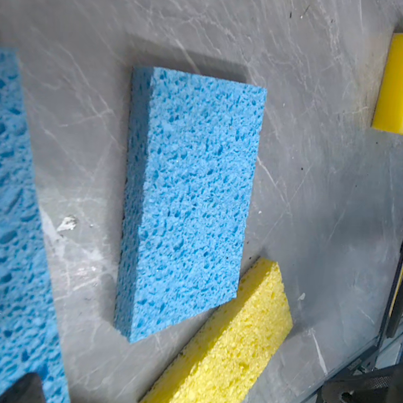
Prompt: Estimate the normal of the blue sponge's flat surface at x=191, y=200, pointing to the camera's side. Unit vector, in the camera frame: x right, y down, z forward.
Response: (0.68, 0.29, -0.68)

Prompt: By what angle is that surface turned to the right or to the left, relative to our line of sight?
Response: 43 deg to the right.

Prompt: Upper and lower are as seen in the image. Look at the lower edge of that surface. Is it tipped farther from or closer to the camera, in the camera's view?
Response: Farther from the camera.

